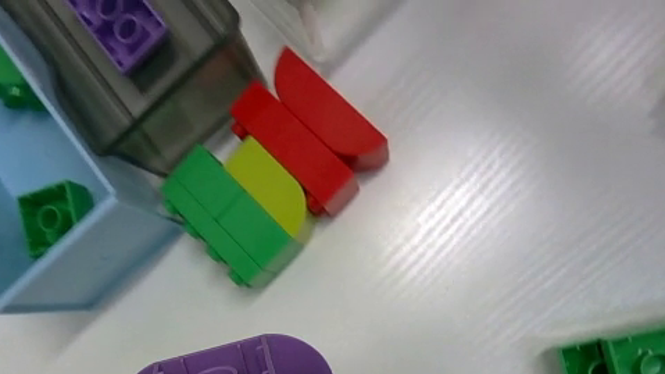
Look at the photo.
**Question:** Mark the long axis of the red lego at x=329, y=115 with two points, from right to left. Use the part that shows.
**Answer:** x=382, y=166 and x=274, y=62

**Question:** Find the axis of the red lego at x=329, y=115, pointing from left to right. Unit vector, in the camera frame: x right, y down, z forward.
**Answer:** [0.70, 0.68, -0.21]

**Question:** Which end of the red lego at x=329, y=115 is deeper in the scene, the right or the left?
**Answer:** The left end

